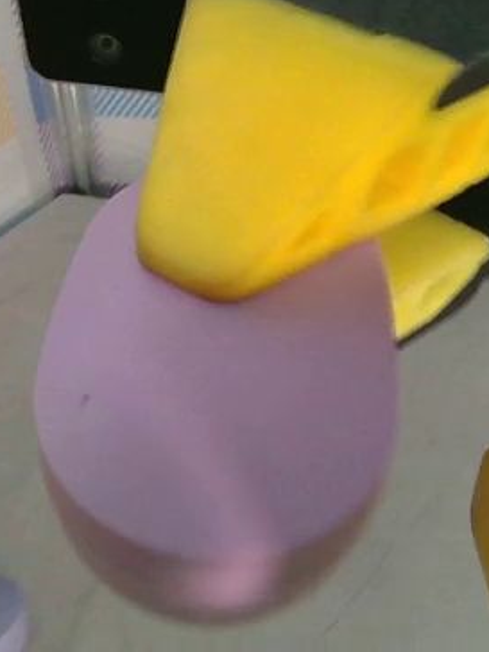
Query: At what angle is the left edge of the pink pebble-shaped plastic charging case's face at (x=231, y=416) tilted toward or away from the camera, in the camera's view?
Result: Toward the camera by 2 degrees
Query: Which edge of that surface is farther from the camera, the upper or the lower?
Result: The upper edge
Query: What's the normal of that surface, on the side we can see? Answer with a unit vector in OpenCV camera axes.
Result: x=0.04, y=-0.49, z=-0.87
